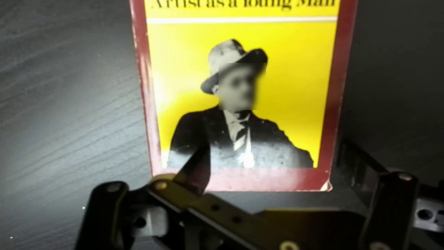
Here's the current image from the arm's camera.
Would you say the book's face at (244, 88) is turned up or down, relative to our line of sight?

Down

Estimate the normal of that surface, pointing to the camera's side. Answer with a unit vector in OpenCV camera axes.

(-0.02, 0.29, -0.96)

